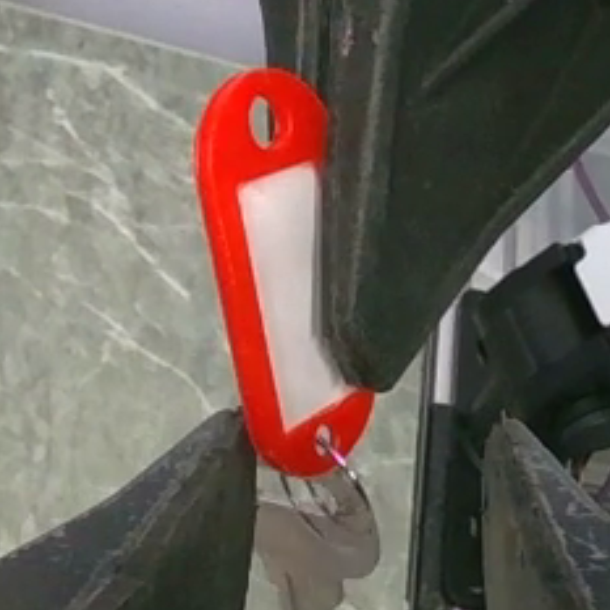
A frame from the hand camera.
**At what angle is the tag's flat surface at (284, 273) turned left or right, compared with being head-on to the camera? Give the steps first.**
Normal (right, down, forward): (0.75, 0.01, -0.67)
Result: 47 deg right

